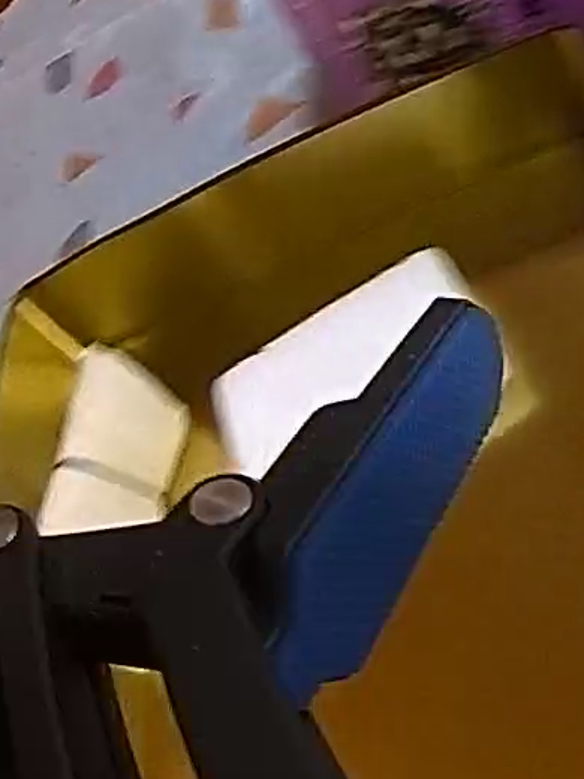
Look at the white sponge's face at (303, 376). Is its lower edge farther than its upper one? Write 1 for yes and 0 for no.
0
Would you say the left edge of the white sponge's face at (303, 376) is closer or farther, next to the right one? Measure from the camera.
Farther.
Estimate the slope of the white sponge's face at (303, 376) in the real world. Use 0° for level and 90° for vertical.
1 degree.
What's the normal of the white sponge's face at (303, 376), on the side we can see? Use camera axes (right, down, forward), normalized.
[-0.57, -0.45, -0.69]
